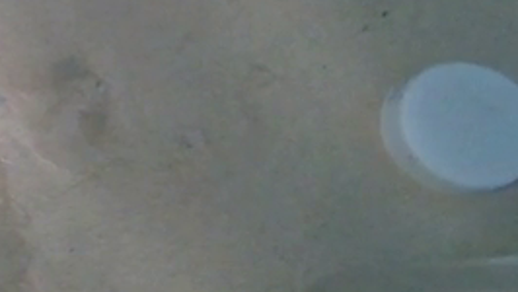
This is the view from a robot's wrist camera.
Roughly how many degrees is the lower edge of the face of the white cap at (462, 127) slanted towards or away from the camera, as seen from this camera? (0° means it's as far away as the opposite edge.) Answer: 16 deg towards the camera
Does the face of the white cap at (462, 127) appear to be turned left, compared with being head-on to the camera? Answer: no
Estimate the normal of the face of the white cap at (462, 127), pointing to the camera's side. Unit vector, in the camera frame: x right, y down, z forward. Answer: [0.31, -0.21, -0.93]
